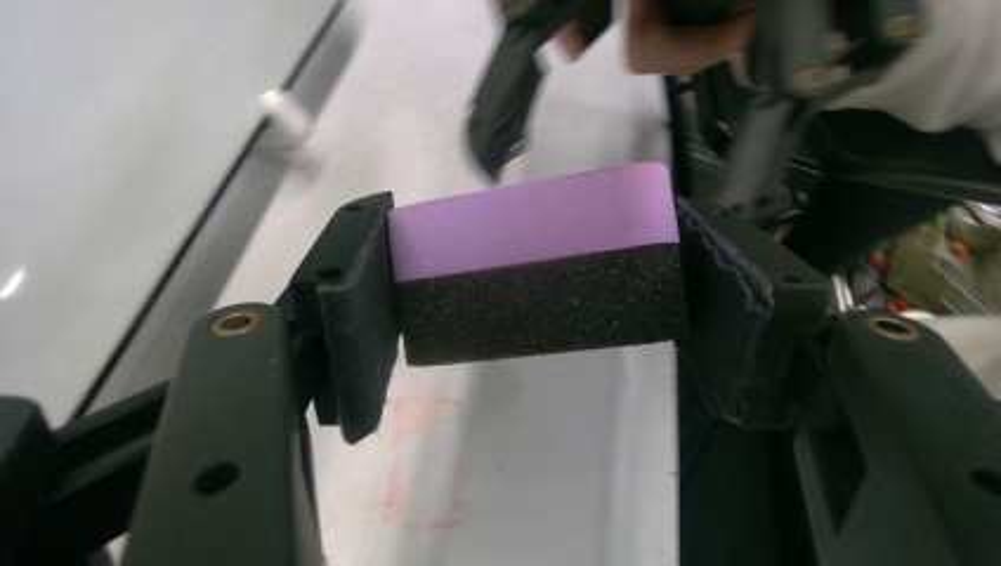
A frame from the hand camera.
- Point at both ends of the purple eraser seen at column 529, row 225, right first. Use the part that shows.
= column 673, row 203 and column 389, row 247
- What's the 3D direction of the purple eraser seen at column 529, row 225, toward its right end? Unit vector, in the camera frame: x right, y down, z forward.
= [0.98, -0.14, -0.14]
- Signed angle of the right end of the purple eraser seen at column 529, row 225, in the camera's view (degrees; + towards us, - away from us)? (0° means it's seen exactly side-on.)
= 4
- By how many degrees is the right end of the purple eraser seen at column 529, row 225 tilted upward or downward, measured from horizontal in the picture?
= 9 degrees up
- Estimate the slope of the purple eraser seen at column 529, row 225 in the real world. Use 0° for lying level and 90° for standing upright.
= 27 degrees
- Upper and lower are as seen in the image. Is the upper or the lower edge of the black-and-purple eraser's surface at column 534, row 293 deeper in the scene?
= lower
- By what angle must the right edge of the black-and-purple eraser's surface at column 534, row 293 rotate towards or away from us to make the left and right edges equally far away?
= turn it 2 degrees away from us
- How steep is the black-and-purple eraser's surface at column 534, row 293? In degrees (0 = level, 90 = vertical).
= 51 degrees
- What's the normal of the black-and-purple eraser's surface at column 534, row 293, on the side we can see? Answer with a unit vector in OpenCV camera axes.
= [-0.10, 0.27, -0.96]
